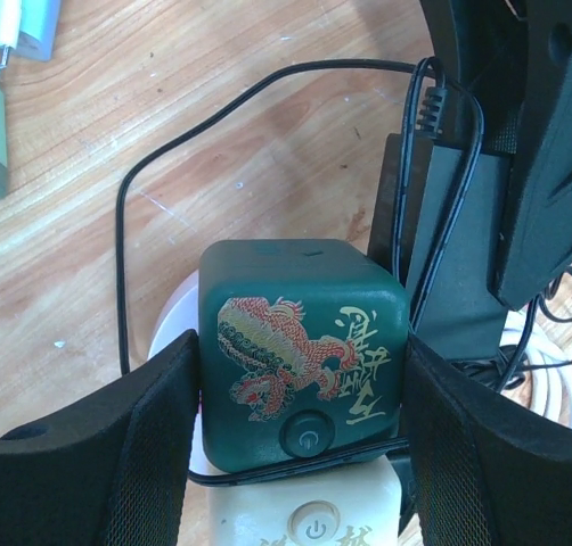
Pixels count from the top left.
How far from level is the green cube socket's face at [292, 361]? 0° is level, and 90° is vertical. 11°
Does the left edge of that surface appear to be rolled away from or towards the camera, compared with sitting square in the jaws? Towards
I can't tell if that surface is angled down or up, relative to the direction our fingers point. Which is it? Up
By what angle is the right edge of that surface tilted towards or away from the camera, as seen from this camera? Away by 7°
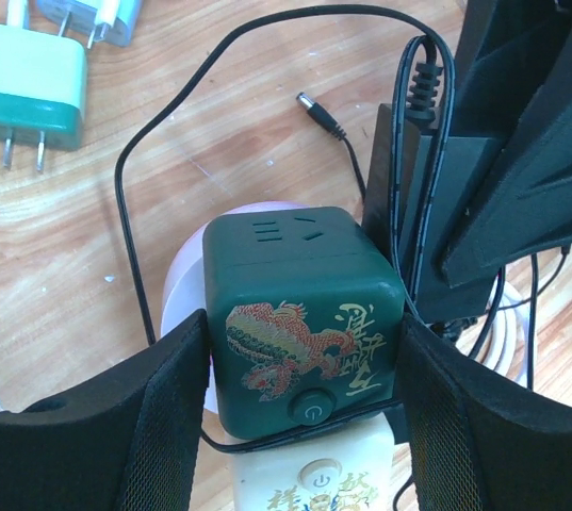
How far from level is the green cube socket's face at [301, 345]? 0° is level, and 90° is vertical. 24°
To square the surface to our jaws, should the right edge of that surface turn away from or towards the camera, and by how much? Turn it towards the camera by 12°
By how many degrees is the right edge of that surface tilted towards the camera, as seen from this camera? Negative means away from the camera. -12
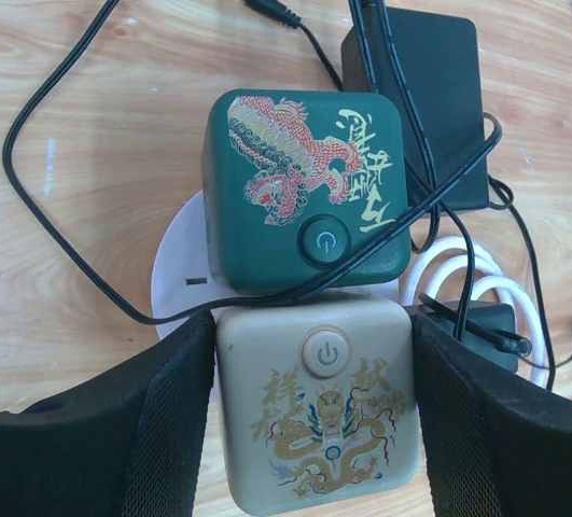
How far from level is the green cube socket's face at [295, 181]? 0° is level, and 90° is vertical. 12°
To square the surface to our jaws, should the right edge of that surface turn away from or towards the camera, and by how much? Turn it towards the camera by 16°
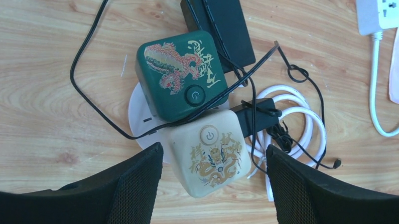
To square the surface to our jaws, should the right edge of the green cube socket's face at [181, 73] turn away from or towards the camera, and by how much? Turn it towards the camera by 21°
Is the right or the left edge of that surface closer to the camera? Left
